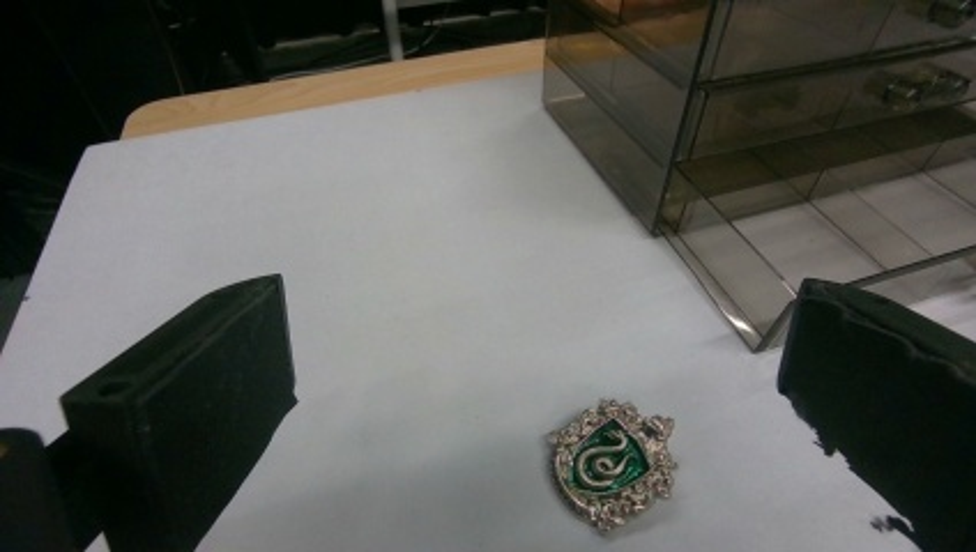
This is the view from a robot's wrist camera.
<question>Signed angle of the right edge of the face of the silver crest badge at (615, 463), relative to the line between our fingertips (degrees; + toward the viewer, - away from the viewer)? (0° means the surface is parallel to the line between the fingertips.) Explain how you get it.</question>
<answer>Normal (right, down, forward): x=-0.28, y=-0.53, z=-0.80
Line between the fingertips: x=1.00, y=0.00, z=0.00
Result: 16</answer>
